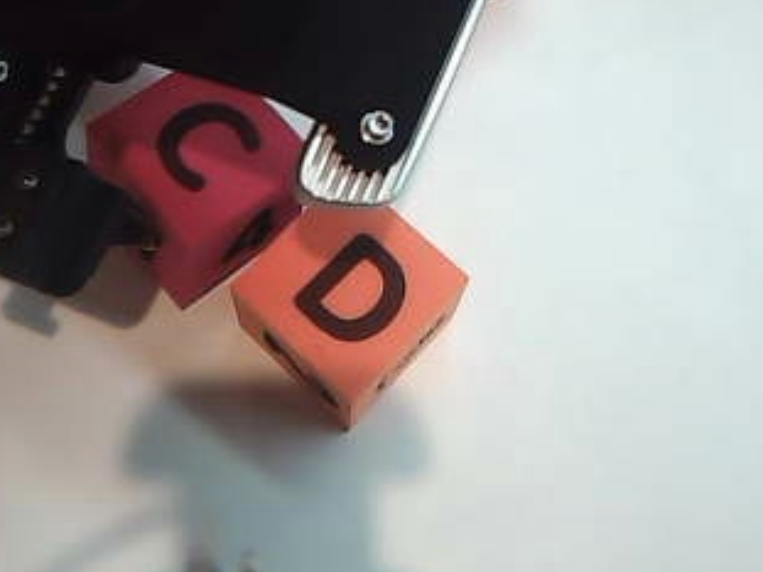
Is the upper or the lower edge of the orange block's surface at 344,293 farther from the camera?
Upper
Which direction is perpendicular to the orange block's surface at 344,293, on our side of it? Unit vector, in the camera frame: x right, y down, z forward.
(0.05, -0.23, -0.97)
